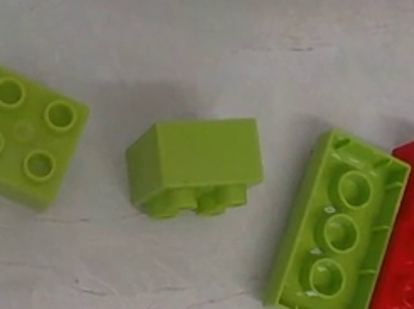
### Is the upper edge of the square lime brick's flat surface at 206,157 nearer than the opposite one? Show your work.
Normal (right, down, forward): x=0.38, y=-0.27, z=-0.88
Result: no

